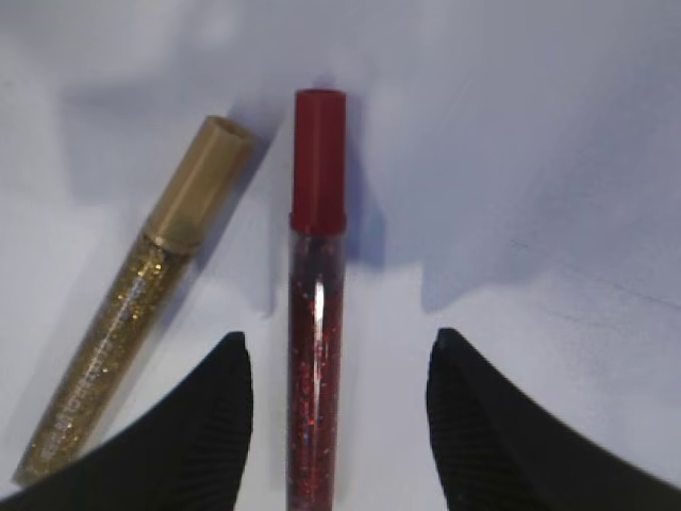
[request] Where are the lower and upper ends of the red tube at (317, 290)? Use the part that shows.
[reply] (312, 510) and (321, 90)
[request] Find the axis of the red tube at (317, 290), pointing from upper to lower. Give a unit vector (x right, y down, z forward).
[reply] x=-0.03, y=0.93, z=0.37
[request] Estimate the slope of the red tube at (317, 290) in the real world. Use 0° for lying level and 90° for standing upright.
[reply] 1 degree
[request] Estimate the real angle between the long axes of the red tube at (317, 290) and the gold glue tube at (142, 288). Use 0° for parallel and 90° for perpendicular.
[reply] 30 degrees
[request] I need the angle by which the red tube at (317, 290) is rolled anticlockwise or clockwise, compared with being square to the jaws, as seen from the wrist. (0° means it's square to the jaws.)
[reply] Clockwise by 2 degrees
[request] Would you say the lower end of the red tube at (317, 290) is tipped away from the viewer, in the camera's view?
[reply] Yes
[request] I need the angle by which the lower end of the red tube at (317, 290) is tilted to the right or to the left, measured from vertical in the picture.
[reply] Left by 1 degree
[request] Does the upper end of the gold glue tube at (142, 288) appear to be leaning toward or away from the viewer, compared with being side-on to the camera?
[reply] Toward
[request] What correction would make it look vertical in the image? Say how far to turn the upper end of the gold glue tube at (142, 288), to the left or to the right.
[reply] Turn it left by 29 degrees
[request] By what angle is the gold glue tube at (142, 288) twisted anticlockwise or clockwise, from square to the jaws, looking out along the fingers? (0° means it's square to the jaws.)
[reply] Clockwise by 32 degrees
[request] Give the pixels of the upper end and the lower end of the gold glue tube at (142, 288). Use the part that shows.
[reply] (234, 122) and (32, 488)
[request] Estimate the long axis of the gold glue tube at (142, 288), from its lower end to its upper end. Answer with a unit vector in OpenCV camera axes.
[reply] x=0.53, y=-0.77, z=-0.34
